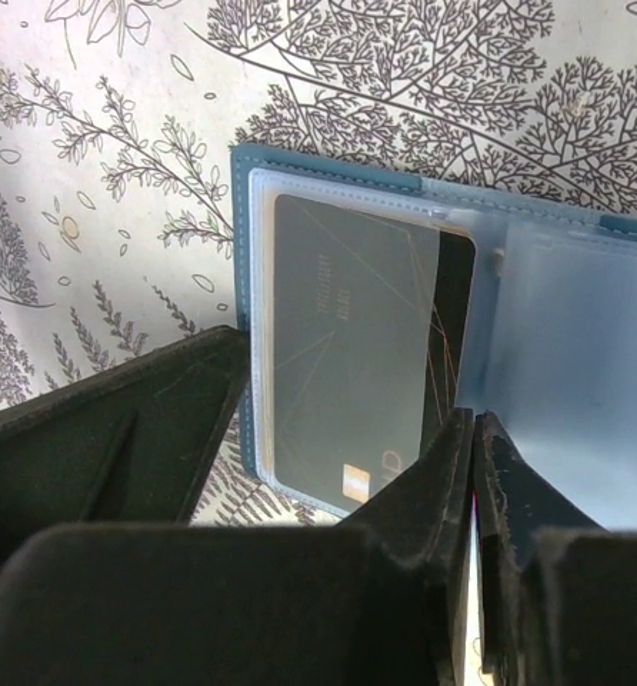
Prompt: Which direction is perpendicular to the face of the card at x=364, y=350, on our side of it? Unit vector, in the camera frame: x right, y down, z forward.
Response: [-0.61, 0.28, -0.74]

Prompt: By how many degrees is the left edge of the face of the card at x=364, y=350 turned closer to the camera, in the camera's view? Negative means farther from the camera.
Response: -36

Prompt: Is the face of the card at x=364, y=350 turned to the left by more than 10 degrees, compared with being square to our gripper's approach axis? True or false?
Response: True

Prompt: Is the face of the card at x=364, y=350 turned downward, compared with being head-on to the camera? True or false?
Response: True

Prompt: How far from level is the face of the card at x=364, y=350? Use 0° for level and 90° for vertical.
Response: 2 degrees

